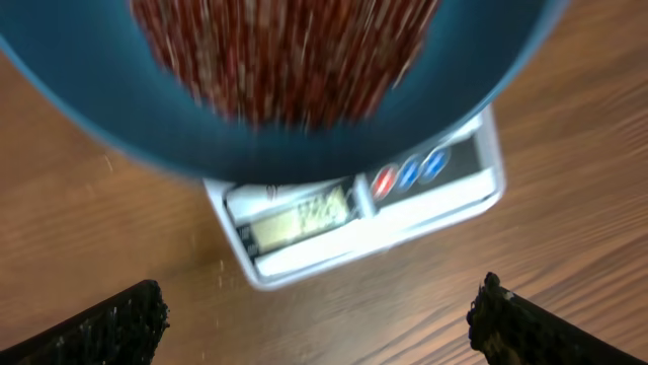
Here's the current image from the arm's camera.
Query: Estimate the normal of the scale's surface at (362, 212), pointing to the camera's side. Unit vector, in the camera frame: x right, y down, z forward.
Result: x=0.07, y=0.27, z=-0.96
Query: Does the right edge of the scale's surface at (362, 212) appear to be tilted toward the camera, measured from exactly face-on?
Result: No
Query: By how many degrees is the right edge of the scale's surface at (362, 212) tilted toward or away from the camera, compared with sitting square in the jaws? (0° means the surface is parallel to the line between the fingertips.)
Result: 4° away
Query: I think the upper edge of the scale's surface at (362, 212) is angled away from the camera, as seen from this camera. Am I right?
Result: No
